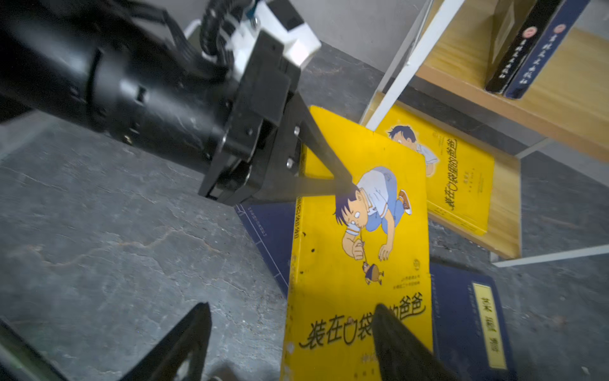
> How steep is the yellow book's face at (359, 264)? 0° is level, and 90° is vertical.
22 deg.
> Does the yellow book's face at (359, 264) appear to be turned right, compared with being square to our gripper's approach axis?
Yes.
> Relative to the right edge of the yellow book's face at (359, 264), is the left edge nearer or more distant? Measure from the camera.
Nearer.
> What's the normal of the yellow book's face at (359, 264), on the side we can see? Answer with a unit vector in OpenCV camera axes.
[0.46, -0.21, -0.86]
